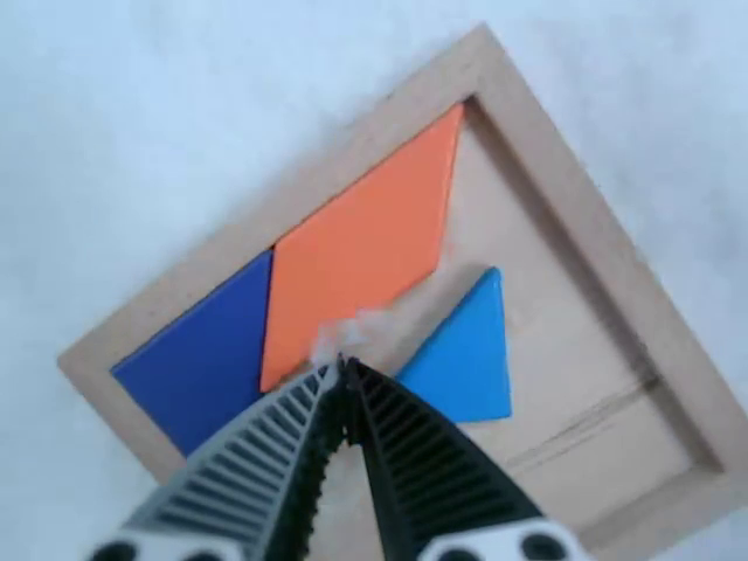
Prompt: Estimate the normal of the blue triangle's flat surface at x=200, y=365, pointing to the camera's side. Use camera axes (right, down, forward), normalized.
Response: [-0.05, 0.21, -0.98]

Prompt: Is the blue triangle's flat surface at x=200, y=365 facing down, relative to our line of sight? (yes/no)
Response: Yes

